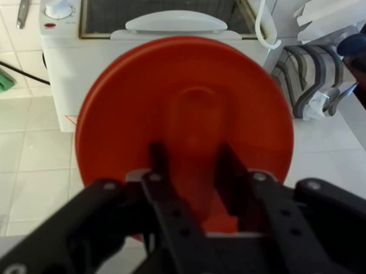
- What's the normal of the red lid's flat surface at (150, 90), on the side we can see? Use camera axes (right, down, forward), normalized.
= (0.24, 0.38, -0.89)
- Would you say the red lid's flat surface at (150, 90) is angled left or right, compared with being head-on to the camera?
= right
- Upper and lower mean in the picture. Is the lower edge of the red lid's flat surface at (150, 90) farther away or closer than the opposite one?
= farther away
